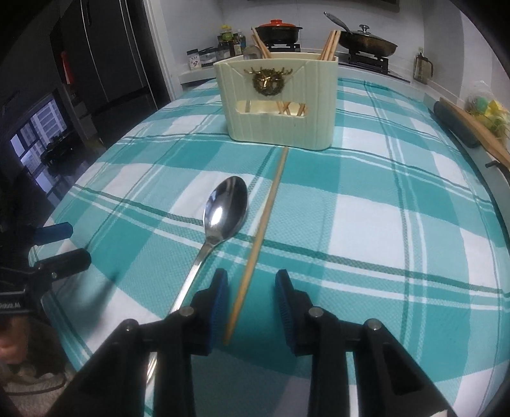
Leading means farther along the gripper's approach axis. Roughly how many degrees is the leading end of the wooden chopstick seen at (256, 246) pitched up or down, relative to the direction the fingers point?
Up by 39 deg

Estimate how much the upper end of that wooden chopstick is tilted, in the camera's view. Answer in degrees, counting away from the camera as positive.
38

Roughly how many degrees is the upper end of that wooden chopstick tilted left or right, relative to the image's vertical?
Right by 17 deg

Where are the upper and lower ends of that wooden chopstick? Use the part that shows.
(286, 146) and (224, 345)

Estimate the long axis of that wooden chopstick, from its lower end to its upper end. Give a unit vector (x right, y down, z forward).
[0.26, -0.74, 0.62]

